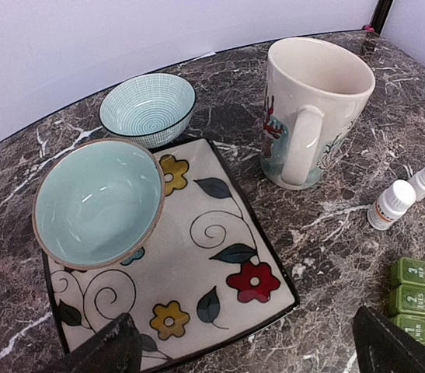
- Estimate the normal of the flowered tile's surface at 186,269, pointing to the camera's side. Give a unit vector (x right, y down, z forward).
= [-0.04, -0.55, -0.83]
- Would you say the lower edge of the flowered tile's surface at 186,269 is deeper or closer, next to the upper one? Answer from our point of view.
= closer
